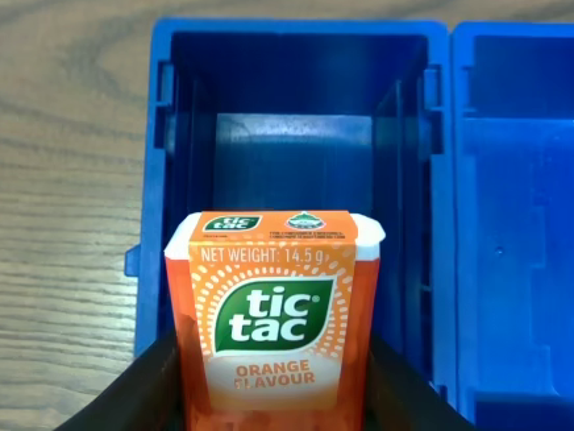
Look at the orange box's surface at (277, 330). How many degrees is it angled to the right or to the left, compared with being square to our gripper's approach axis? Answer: 2 degrees to the right
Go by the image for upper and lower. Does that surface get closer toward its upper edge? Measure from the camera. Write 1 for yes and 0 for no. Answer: 1
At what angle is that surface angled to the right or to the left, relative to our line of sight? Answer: 0 degrees
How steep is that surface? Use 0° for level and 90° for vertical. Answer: 25 degrees
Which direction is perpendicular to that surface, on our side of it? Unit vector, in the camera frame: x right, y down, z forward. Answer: (0.02, 0.35, -0.94)
